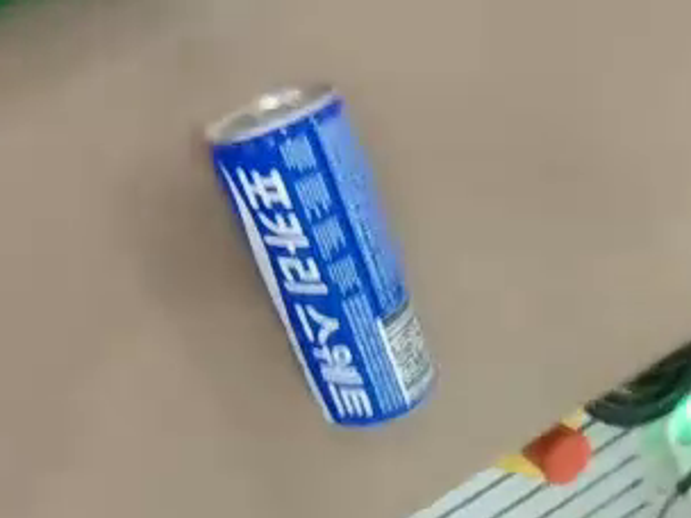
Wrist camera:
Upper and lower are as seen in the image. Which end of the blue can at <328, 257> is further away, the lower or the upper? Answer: Lower.
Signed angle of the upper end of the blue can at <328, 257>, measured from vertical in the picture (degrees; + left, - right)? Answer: 20
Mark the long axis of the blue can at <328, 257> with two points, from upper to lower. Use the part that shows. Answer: <267, 95> and <387, 420>
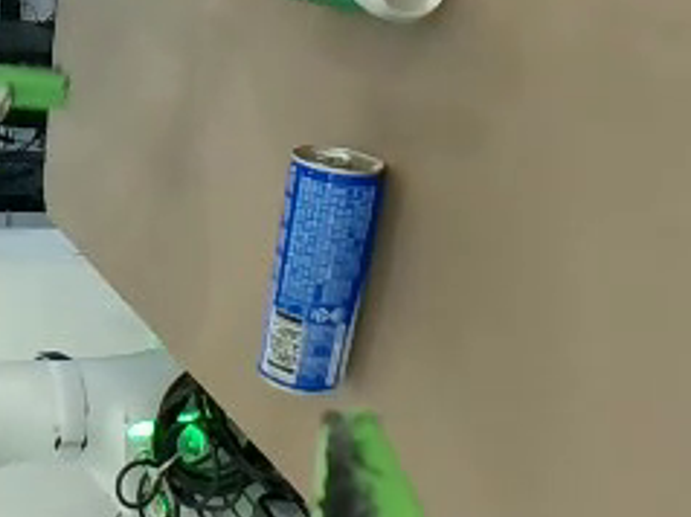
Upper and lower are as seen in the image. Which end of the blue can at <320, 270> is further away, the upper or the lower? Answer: Lower.
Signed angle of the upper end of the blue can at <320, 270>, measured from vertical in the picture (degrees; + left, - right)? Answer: -11
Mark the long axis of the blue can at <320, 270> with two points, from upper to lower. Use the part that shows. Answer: <343, 148> and <295, 391>
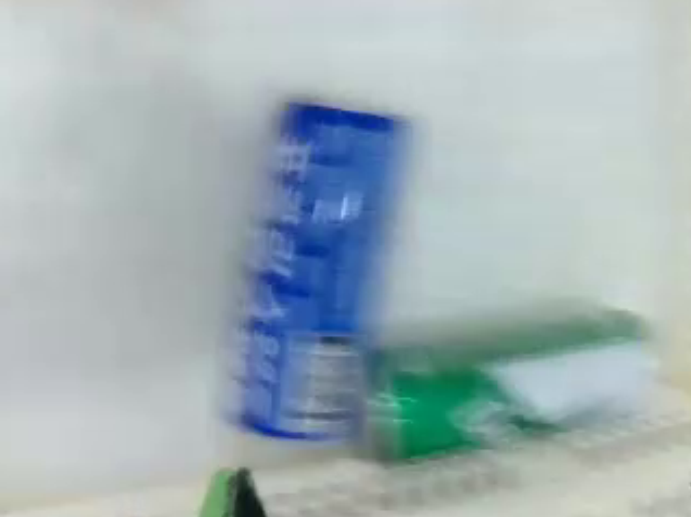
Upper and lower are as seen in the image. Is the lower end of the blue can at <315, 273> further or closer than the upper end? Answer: Further.
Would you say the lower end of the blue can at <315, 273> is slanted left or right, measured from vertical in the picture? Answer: Left.
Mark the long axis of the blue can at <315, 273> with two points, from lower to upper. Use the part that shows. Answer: <287, 439> and <346, 106>
